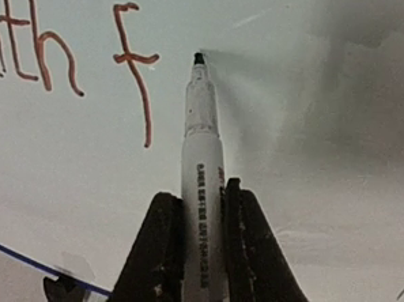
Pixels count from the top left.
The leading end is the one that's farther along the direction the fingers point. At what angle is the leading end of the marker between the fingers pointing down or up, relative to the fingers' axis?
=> down by 7 degrees
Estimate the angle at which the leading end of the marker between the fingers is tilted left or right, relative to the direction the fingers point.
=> 0 degrees
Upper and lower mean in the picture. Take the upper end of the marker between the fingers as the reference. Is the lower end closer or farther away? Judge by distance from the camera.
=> closer
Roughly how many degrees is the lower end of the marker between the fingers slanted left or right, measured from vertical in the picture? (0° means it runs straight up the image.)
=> right by 1 degree
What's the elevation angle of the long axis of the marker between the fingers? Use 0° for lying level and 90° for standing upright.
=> 32 degrees
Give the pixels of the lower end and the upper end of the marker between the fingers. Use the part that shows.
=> x=205, y=301 and x=200, y=53
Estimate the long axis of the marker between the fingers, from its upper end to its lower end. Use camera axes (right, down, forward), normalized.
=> (0.01, 0.65, -0.76)
